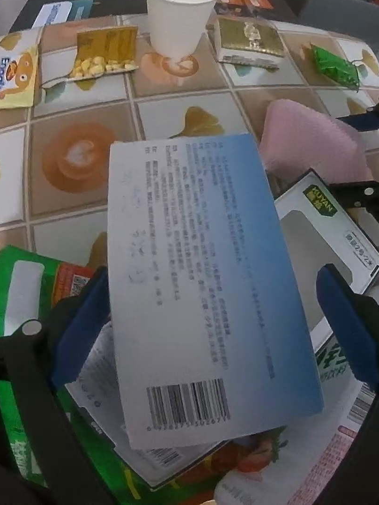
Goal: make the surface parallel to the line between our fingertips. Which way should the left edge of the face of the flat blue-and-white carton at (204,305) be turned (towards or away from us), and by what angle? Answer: Turn it 7° away from us.
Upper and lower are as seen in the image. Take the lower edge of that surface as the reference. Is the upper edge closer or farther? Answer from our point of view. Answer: Farther.
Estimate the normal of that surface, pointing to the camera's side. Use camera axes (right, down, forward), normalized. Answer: x=0.05, y=-0.34, z=-0.94
